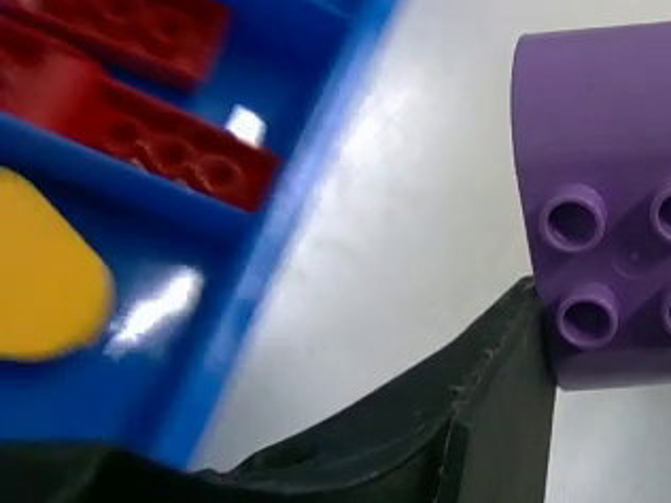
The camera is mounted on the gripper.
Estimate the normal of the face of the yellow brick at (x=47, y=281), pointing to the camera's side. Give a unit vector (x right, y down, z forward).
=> [0.22, -0.15, -0.96]
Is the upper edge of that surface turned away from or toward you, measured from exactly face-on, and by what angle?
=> away by 7°
